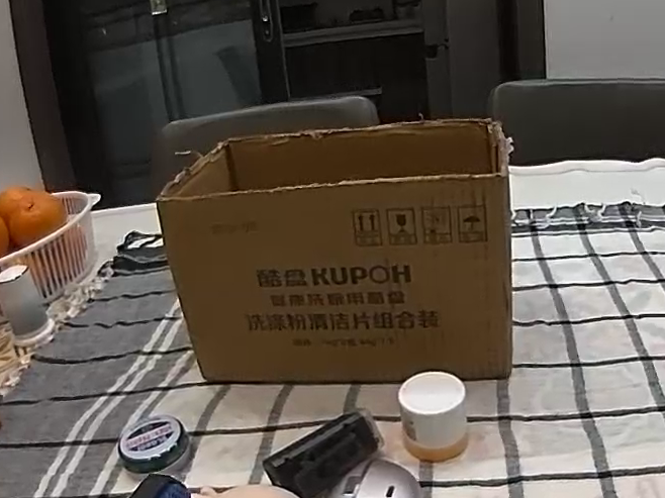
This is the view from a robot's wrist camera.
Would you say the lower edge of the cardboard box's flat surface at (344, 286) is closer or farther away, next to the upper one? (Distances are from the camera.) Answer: Farther away
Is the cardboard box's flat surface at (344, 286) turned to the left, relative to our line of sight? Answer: Yep
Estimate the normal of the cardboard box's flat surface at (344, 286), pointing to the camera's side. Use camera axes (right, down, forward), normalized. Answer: [-0.21, 0.44, -0.87]
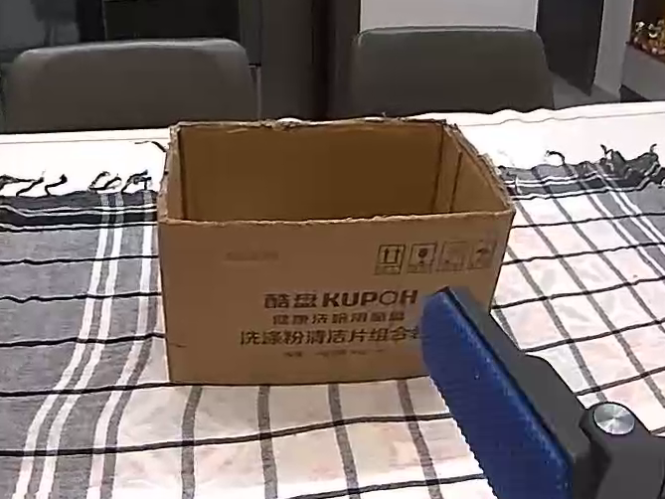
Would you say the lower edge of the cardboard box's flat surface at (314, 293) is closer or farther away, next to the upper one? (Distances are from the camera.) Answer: Farther away
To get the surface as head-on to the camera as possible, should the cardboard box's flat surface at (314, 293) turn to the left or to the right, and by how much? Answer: Turn it 7° left
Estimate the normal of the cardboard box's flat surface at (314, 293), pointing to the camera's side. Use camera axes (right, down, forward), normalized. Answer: [0.12, 0.59, -0.80]
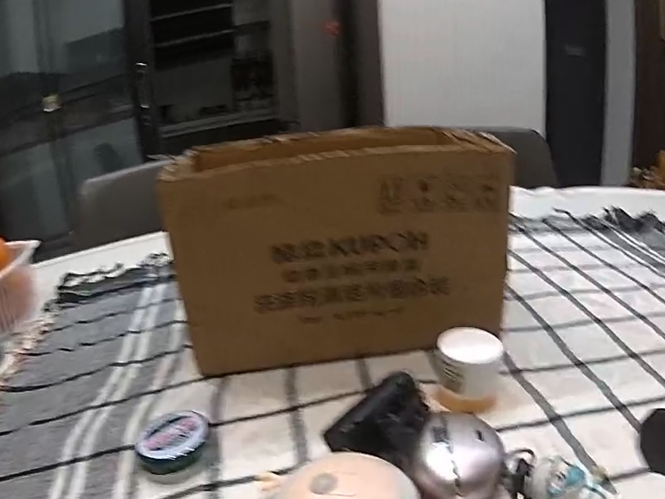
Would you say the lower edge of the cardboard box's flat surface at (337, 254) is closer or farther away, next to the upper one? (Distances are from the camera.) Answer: Farther away
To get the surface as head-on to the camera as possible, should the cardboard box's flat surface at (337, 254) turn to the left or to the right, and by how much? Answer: Turn it 6° left
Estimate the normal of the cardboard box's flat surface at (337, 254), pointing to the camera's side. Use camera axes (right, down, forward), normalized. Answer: [0.09, 0.34, -0.94]
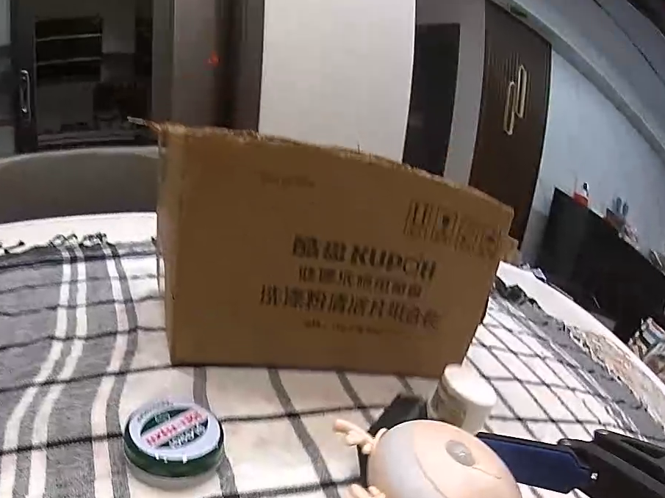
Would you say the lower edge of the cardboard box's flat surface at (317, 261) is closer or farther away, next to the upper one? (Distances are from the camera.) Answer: Farther away
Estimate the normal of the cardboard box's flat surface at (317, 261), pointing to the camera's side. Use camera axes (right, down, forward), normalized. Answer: [0.36, 0.33, -0.88]
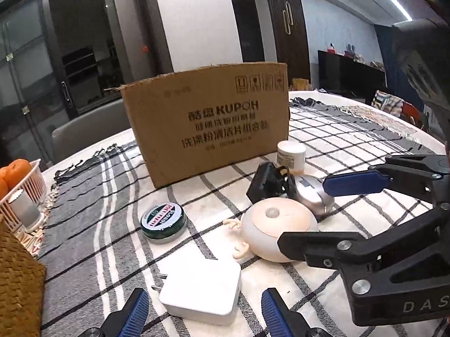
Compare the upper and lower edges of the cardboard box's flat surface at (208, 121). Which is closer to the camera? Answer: Upper
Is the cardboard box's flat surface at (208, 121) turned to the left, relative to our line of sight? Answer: Nope
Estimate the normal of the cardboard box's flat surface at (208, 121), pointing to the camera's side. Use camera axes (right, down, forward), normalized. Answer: [0.43, 0.41, -0.80]
